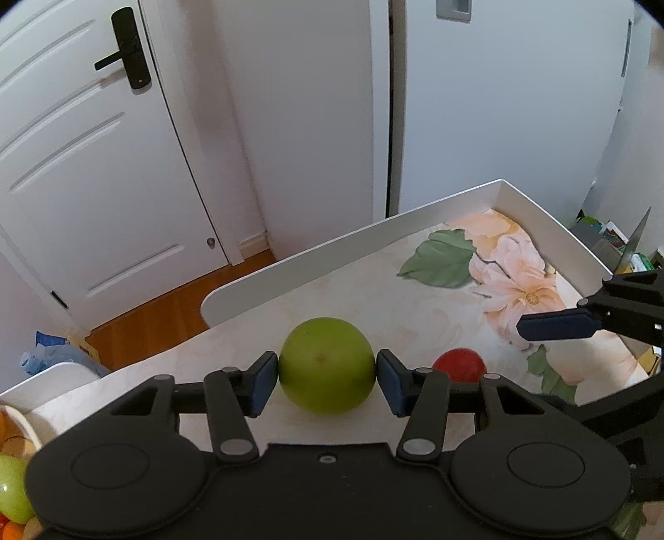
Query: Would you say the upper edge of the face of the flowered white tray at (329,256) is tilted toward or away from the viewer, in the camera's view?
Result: Toward
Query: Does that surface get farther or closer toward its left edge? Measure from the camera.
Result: Closer
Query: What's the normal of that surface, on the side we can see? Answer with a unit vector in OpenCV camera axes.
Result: x=0.43, y=0.59, z=-0.69
